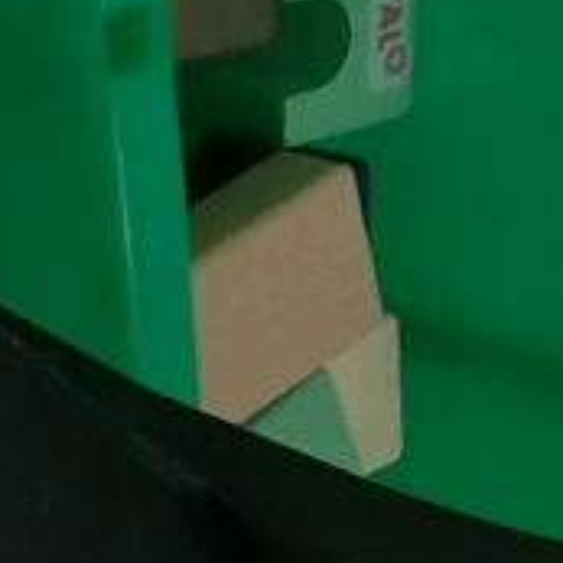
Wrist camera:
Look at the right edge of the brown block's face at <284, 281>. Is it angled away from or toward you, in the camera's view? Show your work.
Normal (right, down, forward): [0.77, 0.26, -0.59]
Result: away
